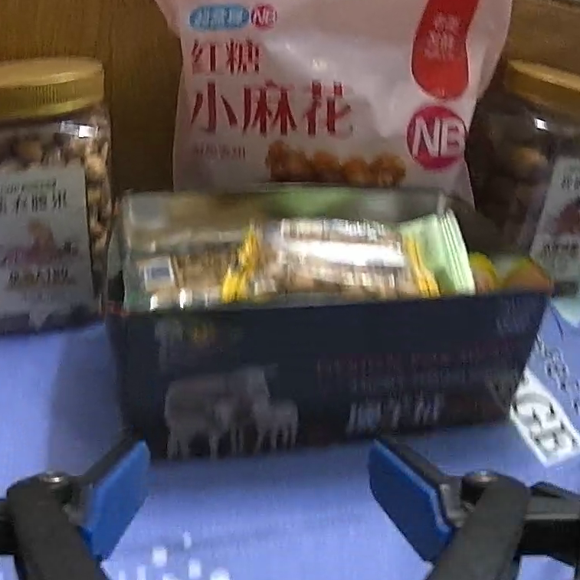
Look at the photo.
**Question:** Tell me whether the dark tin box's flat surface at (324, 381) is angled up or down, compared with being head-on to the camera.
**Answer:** Down.

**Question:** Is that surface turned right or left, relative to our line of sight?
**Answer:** Right.

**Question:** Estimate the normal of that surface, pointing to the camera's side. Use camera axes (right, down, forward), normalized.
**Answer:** [0.22, 0.50, -0.84]

